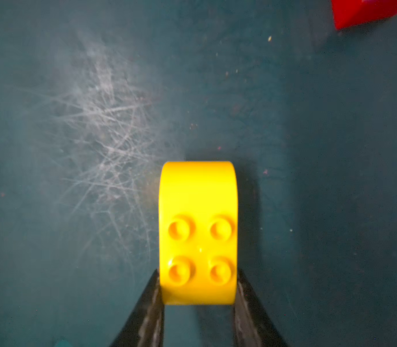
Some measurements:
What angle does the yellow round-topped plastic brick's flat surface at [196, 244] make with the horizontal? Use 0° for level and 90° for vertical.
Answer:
6°.
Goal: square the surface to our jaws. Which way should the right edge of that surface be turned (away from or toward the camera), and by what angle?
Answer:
Turn it 1° toward the camera.
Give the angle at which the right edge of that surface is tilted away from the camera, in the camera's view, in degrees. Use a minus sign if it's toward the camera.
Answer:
2
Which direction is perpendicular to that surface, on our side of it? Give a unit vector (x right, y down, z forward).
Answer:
(0.04, -0.04, -1.00)
